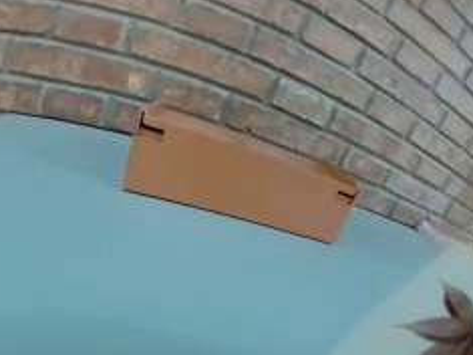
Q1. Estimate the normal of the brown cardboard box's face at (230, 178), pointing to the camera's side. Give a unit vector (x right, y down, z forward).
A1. (0.10, 0.27, -0.96)

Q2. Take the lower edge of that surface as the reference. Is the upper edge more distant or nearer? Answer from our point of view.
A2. nearer

